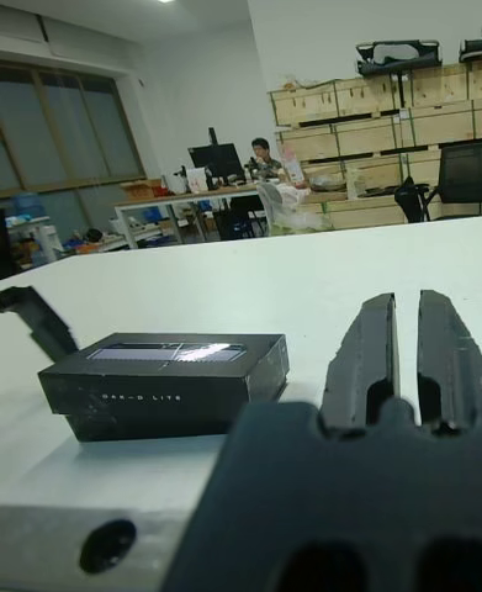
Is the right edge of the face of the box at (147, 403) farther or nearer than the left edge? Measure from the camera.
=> Nearer
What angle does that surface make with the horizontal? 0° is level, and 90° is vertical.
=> 84°
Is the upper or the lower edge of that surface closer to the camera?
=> The upper edge
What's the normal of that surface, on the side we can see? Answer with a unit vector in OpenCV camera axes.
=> [-0.42, 0.26, -0.87]
